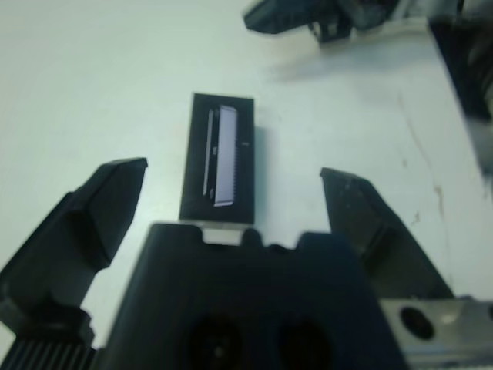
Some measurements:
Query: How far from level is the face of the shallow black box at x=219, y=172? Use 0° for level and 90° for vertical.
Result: 2 degrees.
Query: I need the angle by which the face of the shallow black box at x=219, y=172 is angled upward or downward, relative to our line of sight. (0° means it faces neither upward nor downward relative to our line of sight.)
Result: 26 degrees upward.
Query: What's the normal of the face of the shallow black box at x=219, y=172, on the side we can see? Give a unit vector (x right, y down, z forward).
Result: (0.00, -0.38, -0.92)
